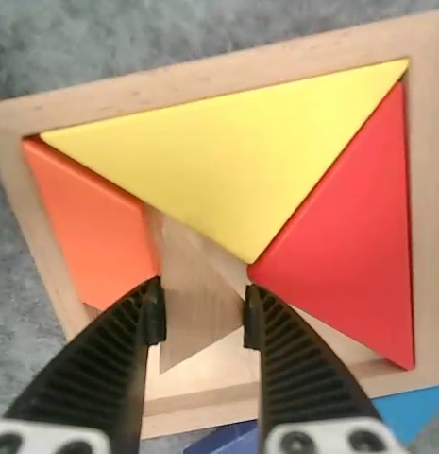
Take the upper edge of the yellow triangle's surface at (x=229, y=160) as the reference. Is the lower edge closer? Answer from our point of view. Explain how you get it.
Normal (right, down, forward): [0.04, 0.38, -0.92]
Result: no

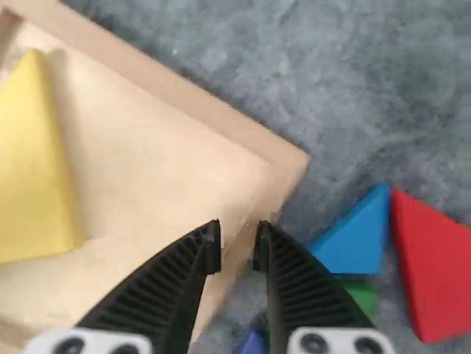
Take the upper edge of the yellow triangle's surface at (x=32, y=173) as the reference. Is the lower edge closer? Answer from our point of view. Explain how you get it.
Normal (right, down, forward): [-0.01, 0.17, -0.98]
Result: no

